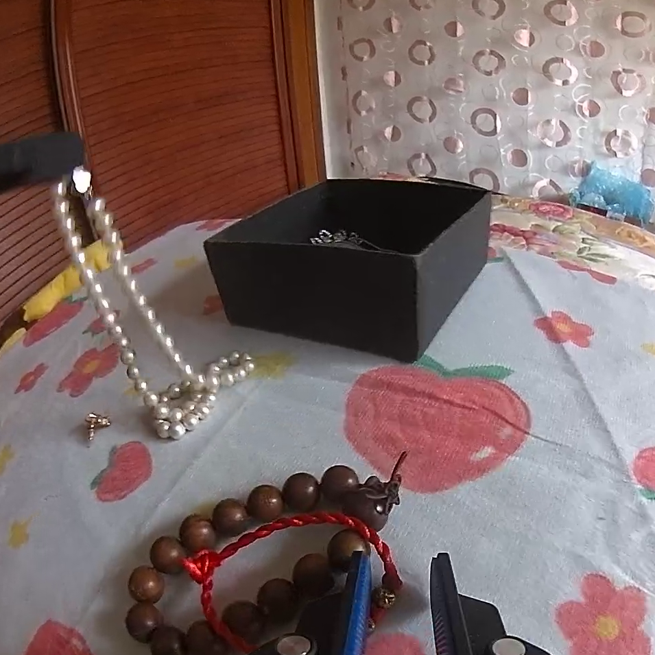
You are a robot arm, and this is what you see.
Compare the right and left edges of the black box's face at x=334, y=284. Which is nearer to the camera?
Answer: the right edge
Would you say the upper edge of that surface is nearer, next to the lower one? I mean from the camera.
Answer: yes
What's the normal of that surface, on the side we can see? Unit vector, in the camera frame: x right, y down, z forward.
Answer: x=-0.51, y=0.53, z=-0.68
